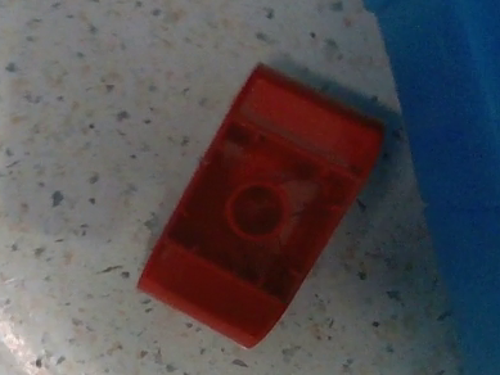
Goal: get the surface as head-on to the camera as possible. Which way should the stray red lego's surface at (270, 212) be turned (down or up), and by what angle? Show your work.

Normal (right, down, forward): (0.05, -0.09, -0.99)
Result: Turn it 2 degrees down

